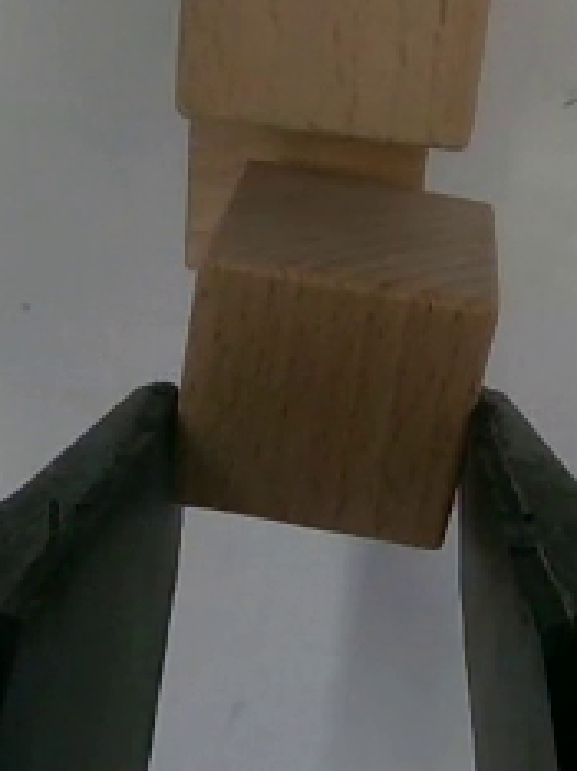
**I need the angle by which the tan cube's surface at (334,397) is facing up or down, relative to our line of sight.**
31 deg down

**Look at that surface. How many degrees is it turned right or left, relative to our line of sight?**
5 deg left

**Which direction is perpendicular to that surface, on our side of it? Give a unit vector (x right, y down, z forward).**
(-0.11, 0.51, -0.85)

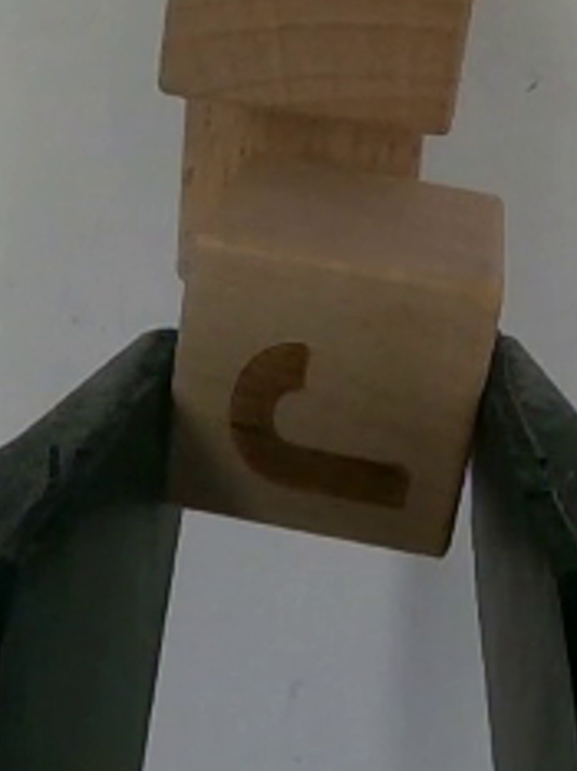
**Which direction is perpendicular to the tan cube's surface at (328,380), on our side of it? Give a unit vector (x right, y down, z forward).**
(-0.13, 0.41, -0.90)

